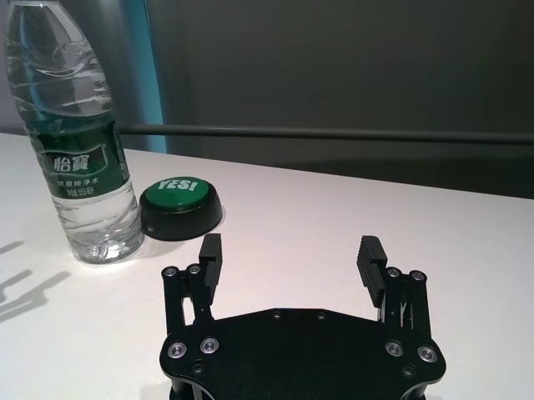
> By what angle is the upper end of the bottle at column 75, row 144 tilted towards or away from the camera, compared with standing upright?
away from the camera by 1°
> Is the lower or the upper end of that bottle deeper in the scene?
the lower end
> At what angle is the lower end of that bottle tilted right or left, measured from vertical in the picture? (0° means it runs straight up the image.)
right by 18°
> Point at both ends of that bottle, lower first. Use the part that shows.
column 113, row 261 and column 28, row 0
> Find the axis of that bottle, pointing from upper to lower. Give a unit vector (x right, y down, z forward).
(0.02, 0.87, 0.49)
